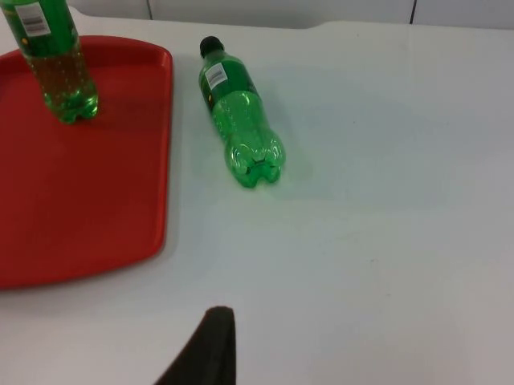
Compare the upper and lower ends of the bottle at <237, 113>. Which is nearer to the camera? the lower end
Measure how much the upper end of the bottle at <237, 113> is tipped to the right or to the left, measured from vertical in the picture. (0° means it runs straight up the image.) to the left by 23 degrees
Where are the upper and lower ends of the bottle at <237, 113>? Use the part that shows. <206, 37> and <267, 184>
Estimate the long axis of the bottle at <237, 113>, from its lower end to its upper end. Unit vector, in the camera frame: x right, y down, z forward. [-0.31, -0.78, 0.54]
